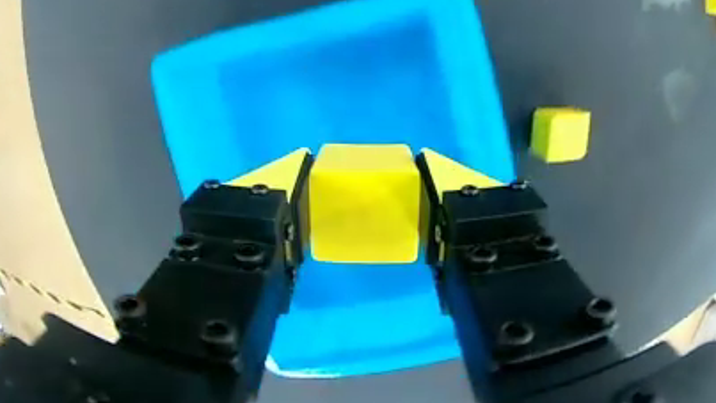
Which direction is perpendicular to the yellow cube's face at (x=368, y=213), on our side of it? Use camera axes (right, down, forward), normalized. [-0.08, 0.41, -0.91]
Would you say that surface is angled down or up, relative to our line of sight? down
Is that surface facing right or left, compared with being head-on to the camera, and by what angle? 4 degrees left
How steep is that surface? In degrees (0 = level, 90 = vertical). 3 degrees
